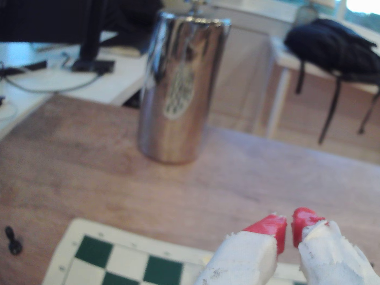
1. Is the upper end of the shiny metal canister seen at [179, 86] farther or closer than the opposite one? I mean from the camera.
Closer.
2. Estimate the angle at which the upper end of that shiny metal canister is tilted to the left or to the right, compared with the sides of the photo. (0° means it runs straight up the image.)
Right by 12 degrees.
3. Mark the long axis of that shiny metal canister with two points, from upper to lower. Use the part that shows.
[197, 12] and [165, 162]
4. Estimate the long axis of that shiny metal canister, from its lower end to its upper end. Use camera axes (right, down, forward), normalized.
[0.17, -0.86, -0.47]
